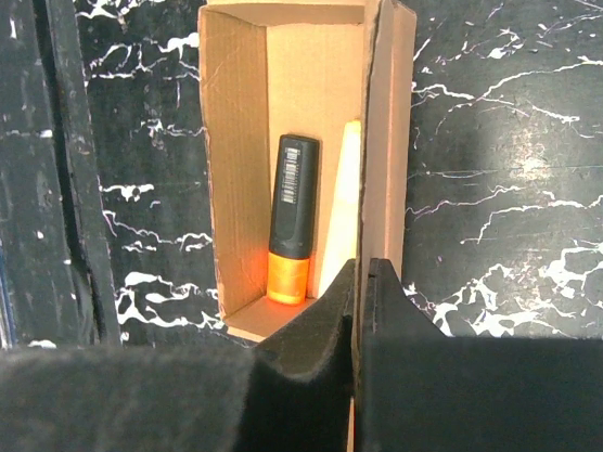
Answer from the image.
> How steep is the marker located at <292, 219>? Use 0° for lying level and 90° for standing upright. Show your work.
Ends: upper <300, 135>; lower <284, 304>
Axis, lower to upper (right, down, forward): x=0.09, y=-0.96, z=-0.25
Up: x=-0.37, y=0.16, z=-0.91
Result: 2°
